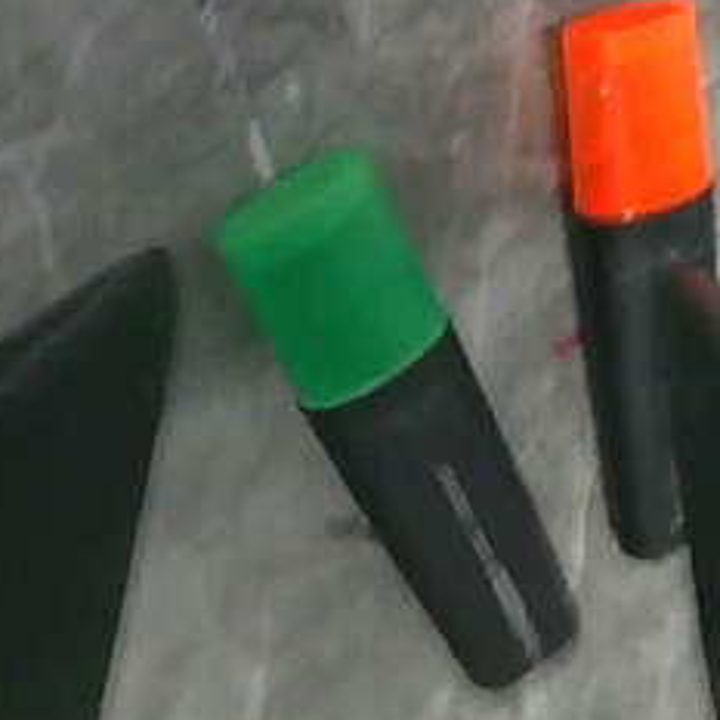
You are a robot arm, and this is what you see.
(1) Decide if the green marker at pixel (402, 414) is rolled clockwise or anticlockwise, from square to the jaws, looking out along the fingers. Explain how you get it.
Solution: Ends: upper (277, 174); lower (537, 669)
Axis, lower to upper (right, down, forward): (-0.41, -0.75, -0.52)
Fingers: (0.06, -0.87, 0.49)
Result: anticlockwise
